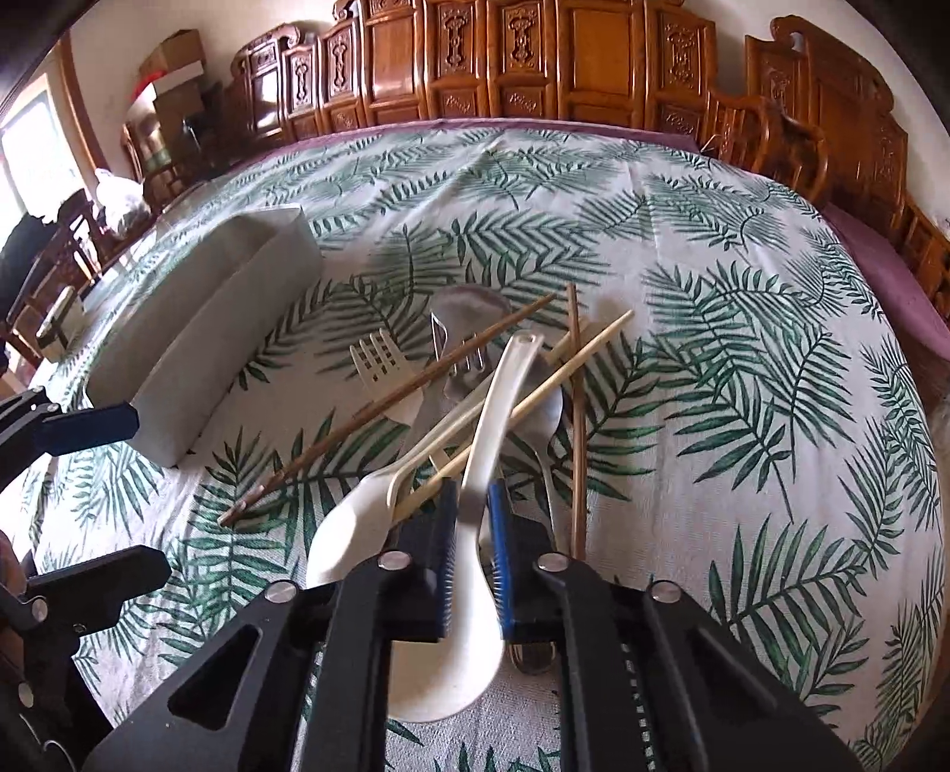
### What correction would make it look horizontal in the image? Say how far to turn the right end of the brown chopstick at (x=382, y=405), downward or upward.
Turn it downward by 35°

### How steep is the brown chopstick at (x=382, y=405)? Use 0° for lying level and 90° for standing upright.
8°

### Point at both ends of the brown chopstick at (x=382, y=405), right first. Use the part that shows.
(x=554, y=293) and (x=219, y=524)

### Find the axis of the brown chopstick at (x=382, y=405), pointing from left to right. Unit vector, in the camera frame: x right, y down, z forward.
x=0.82, y=-0.55, z=0.12

